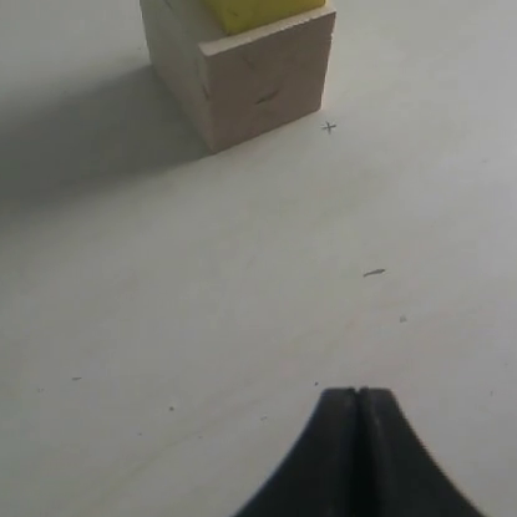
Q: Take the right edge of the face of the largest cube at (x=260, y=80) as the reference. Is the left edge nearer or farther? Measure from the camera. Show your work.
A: Normal (right, down, forward): [0.51, 0.78, -0.36]
Result: Nearer
